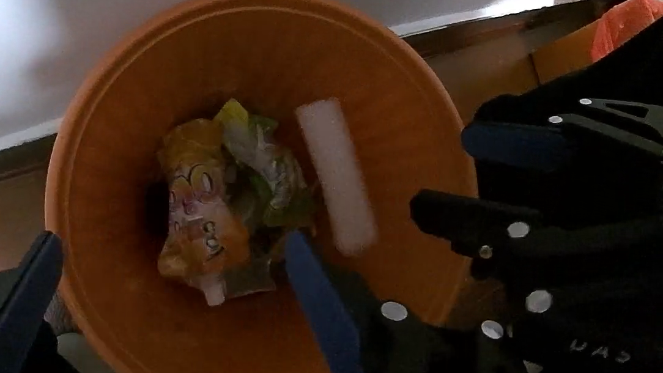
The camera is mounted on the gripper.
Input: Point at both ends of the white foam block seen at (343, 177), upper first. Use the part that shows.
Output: (320, 99) and (361, 255)
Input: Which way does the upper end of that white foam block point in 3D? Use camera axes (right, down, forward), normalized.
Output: x=-0.26, y=-0.96, z=-0.11
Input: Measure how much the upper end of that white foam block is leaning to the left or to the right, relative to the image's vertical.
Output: 15 degrees left
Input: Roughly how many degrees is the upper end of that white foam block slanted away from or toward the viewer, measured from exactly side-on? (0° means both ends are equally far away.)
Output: 6 degrees toward
